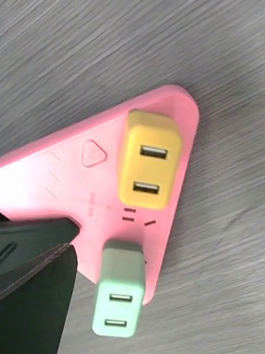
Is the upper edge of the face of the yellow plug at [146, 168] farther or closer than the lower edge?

closer

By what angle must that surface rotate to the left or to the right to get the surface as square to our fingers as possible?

turn it 3 degrees to the left

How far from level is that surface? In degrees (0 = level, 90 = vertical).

20 degrees

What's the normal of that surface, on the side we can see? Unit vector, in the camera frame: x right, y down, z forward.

x=-0.07, y=0.32, z=-0.95

